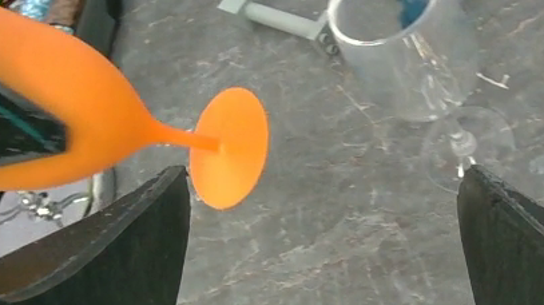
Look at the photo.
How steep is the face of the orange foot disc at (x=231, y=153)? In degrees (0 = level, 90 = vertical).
16 deg
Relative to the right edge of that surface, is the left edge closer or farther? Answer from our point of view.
farther
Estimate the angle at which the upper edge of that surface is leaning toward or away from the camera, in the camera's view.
11 deg away
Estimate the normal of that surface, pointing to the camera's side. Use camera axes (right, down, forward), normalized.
(-0.57, -0.15, -0.81)
